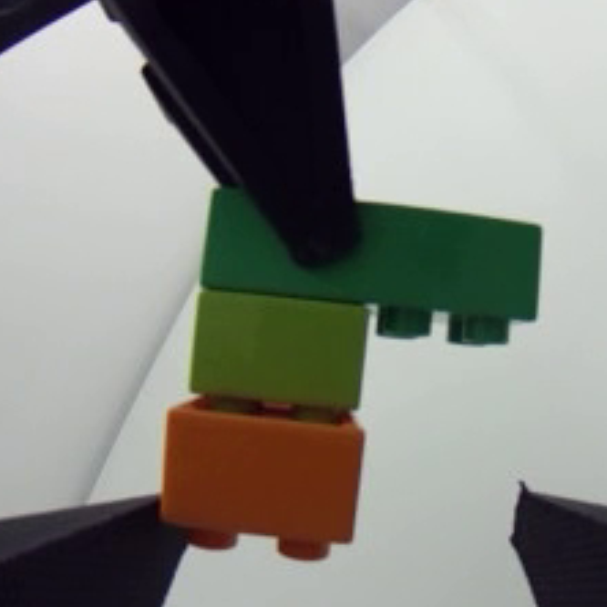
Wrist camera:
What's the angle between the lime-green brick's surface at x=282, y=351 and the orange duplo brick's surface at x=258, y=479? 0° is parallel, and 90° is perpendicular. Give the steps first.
Normal (right, down, forward): (-0.01, -0.10, -0.99)
Other normal: (-0.03, -0.10, -0.99)
Result: 1 deg
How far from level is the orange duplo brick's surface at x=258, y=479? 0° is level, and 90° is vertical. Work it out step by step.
Normal (right, down, forward): (-0.03, -0.10, -0.99)
Up: (-0.71, -0.56, -0.43)
Result: 60 deg
